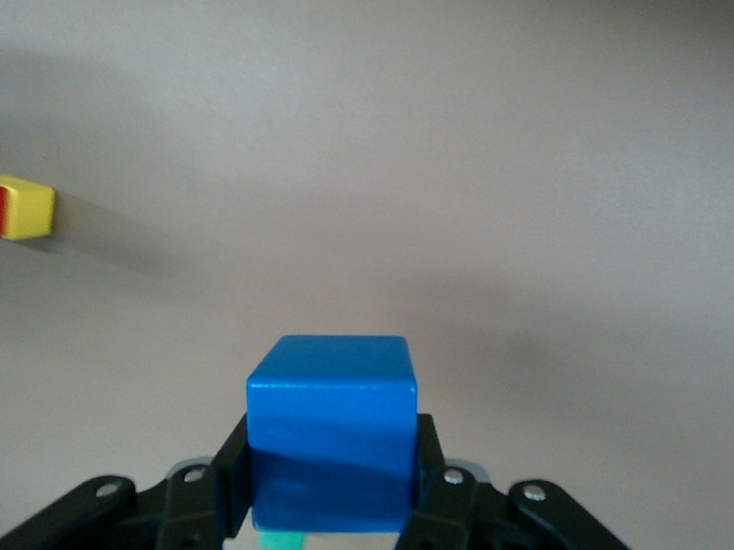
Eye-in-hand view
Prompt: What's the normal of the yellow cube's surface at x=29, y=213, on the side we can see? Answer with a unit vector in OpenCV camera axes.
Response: (0.97, 0.23, -0.10)

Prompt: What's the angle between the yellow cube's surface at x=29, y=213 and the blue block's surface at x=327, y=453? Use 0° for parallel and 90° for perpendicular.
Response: 86°

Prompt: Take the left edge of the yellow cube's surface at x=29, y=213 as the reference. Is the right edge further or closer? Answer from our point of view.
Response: Further

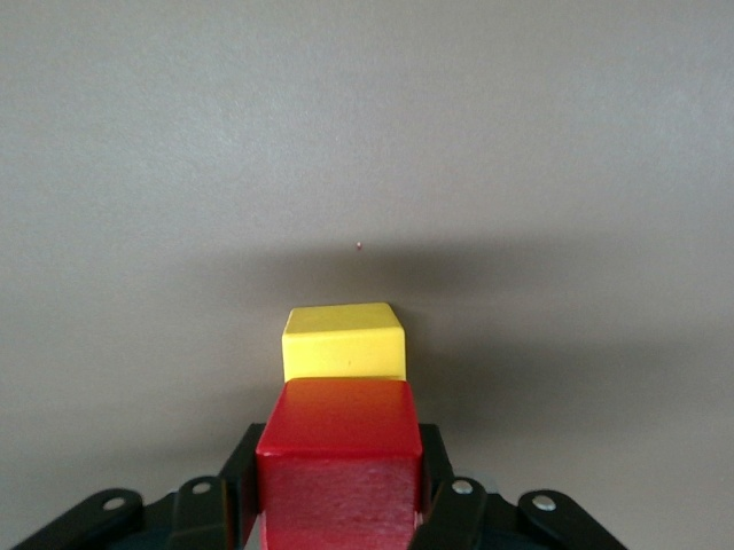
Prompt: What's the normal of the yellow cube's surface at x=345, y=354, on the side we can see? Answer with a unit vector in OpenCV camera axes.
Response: (0.09, 0.16, -0.98)

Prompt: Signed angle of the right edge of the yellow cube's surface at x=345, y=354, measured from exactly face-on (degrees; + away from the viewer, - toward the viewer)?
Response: 3

